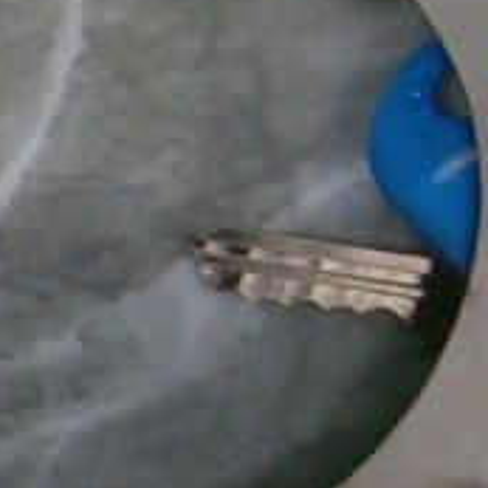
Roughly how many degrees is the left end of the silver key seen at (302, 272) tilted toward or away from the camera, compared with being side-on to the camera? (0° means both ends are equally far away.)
20 degrees toward
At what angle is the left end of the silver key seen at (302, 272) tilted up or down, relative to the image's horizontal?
9 degrees up
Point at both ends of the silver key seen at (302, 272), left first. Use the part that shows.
(189, 255) and (426, 291)
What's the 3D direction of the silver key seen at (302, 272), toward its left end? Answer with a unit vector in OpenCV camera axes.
x=-0.93, y=-0.20, z=-0.29
